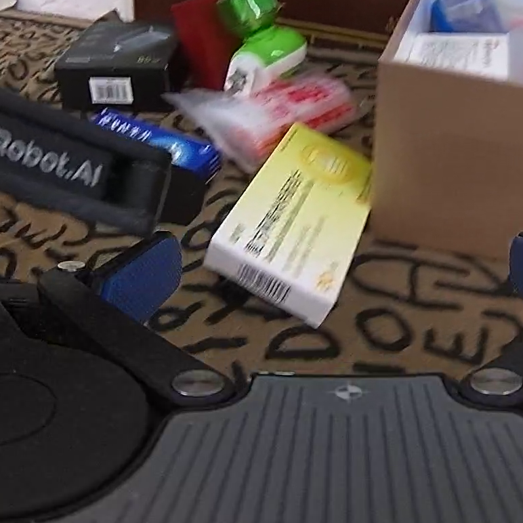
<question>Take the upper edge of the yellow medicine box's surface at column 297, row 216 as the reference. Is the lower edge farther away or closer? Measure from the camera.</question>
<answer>closer</answer>
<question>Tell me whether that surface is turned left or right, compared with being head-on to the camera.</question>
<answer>right</answer>
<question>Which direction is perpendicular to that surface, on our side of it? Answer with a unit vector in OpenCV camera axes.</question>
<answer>[0.26, -0.58, -0.77]</answer>
